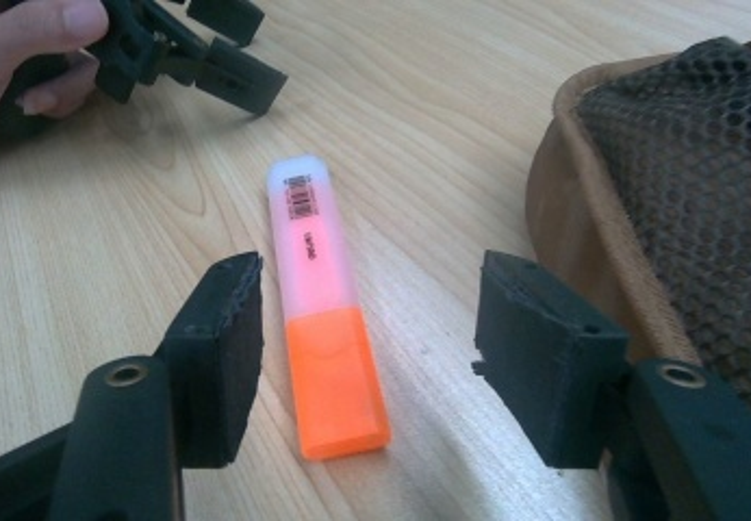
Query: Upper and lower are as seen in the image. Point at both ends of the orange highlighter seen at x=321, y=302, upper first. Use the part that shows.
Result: x=296, y=157 and x=347, y=454
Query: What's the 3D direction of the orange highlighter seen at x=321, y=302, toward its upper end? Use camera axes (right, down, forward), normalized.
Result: [-0.21, -0.77, 0.60]
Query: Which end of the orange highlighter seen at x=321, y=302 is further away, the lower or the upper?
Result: the upper end
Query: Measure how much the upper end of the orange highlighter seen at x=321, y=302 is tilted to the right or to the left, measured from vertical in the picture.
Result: 10° to the left
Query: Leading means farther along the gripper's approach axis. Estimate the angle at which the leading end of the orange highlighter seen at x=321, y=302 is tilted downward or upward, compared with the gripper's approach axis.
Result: 33° upward
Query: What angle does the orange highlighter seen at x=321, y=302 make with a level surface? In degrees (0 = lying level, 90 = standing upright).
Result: 1°
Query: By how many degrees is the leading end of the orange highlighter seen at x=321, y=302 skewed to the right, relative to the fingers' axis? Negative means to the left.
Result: -11
